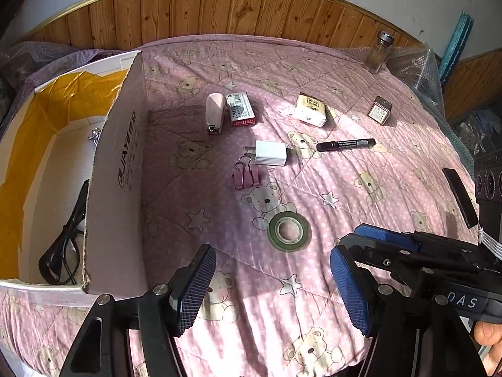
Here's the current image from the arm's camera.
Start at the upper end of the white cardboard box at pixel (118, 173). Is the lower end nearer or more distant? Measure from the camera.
nearer
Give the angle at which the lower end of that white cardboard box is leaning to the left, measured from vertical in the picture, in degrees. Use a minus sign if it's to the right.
6
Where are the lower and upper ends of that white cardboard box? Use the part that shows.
(123, 298) and (147, 53)
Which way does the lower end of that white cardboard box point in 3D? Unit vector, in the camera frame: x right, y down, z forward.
[0.22, 0.89, -0.41]
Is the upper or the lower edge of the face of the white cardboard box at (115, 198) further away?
upper
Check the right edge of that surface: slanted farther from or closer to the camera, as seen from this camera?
farther
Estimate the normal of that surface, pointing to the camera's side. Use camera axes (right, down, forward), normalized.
[0.96, -0.12, 0.25]
